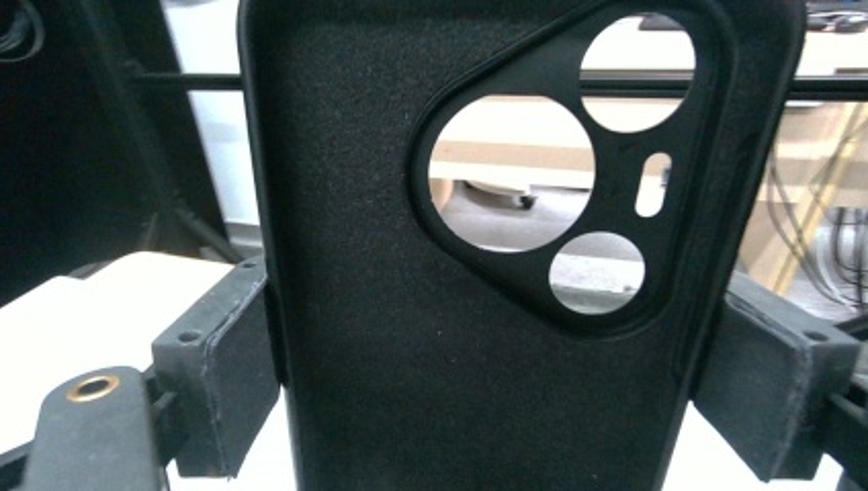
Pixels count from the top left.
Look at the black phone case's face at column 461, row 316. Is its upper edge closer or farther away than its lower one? closer
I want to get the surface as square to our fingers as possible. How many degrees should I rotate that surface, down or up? turn it up by 3°
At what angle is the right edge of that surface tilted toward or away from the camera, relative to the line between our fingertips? toward by 3°
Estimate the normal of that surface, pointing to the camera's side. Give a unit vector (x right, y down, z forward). [-0.04, 0.35, -0.94]
